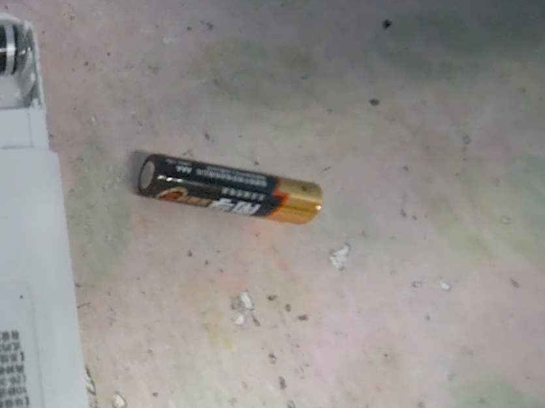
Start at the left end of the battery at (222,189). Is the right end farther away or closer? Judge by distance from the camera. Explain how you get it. Ends: right (320,209); left (138,173)
Axis, left to right (right, down, forward): (0.81, 0.22, 0.55)
Result: Farther away
